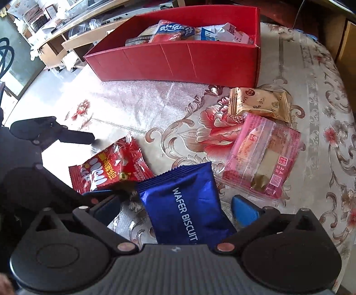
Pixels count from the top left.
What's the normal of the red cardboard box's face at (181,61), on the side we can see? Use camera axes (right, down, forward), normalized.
(-0.36, 0.86, -0.36)
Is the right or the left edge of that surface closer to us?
right
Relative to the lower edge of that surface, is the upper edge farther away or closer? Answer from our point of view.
closer
